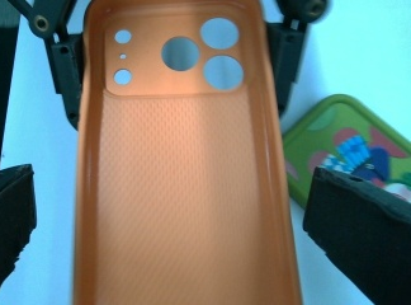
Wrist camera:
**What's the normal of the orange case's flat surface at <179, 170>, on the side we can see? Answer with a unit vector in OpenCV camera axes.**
[0.16, -0.21, -0.96]

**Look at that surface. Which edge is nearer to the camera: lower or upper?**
lower

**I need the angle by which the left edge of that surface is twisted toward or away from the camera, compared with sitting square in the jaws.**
4° away

